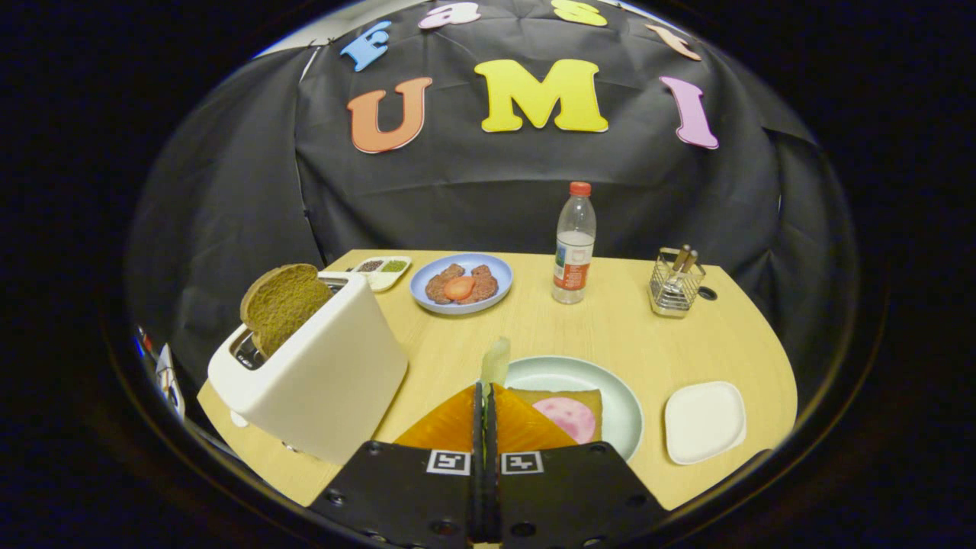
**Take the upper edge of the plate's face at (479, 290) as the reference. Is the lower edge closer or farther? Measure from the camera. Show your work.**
Normal (right, down, forward): (-0.07, -0.84, -0.54)
Result: closer

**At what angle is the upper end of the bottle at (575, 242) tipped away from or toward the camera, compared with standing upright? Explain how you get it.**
Ends: upper (579, 181); lower (566, 303)
Axis, lower to upper (right, down, forward): (-0.02, -0.91, -0.41)
Up: (-0.07, -0.87, -0.49)
Result: away by 6 degrees

